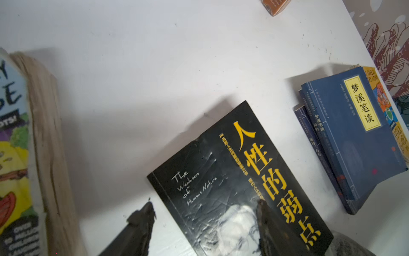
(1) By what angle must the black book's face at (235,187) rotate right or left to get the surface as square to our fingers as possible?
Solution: turn it left by 15 degrees
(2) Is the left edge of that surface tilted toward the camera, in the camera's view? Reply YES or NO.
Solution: YES
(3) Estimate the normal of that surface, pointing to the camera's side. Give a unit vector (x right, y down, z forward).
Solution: [0.23, -0.12, -0.97]
